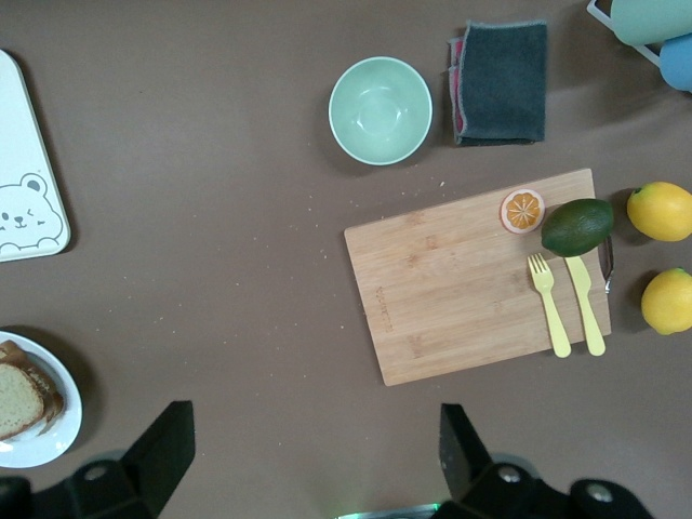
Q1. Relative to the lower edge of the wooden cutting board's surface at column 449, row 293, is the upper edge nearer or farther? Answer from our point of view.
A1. nearer

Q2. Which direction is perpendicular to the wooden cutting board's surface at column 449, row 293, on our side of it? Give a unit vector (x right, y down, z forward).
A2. [-0.03, 0.23, -0.97]

